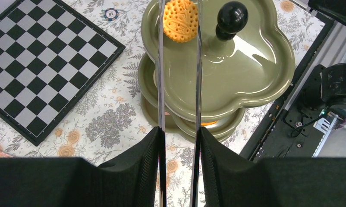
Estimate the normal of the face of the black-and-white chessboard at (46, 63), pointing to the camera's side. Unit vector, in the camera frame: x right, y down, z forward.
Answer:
(-0.01, -0.22, -0.98)
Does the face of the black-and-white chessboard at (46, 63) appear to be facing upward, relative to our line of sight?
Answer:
yep
